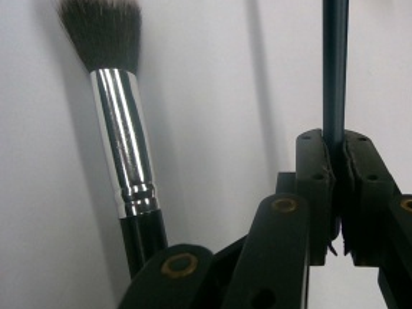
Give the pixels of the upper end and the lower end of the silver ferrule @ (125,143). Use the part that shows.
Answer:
(112,70) and (139,214)
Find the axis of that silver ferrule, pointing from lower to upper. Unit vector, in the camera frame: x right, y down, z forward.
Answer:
[-0.20, -0.97, 0.12]
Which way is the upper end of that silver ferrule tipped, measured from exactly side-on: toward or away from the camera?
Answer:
Away from the camera
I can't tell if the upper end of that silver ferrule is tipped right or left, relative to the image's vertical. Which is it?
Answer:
Left
